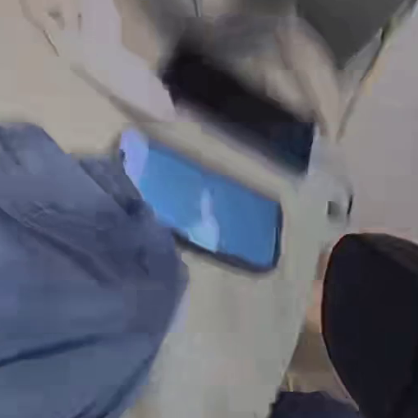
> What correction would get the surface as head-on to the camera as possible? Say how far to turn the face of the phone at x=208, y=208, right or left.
turn it left by 33 deg
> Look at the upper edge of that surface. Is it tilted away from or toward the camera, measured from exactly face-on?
away
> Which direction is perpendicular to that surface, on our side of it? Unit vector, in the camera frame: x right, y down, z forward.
x=0.52, y=-0.31, z=-0.80
